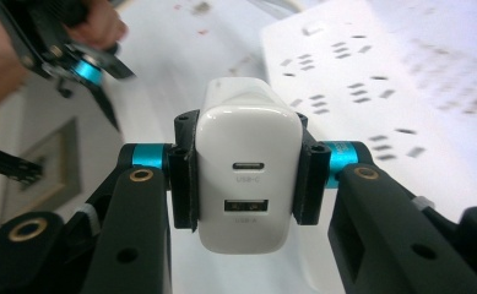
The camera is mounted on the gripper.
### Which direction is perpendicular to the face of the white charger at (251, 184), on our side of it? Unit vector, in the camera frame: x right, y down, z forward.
[0.09, 0.39, -0.92]

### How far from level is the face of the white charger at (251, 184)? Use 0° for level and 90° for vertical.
58 degrees

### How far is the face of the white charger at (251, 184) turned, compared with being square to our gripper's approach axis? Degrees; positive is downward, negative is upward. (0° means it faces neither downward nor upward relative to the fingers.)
5

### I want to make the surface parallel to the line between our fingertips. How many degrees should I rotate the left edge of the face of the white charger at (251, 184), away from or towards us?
turn it 1 degree away from us

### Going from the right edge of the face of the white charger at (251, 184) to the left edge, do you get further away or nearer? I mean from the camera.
nearer

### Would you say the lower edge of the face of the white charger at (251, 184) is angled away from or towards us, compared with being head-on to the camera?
away from us

